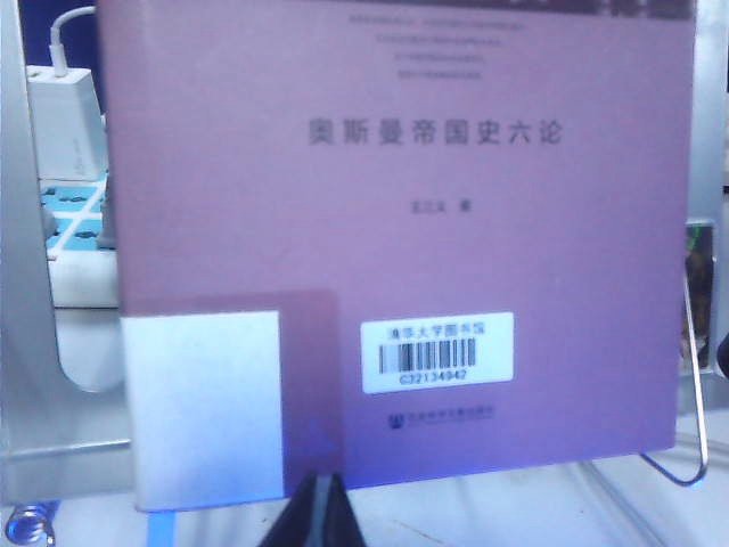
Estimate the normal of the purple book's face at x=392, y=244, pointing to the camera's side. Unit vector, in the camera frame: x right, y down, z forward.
x=0.18, y=0.16, z=-0.97
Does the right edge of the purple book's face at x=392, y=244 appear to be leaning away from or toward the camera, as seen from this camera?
Away.
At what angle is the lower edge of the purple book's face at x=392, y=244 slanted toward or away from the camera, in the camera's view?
Away by 6 degrees.
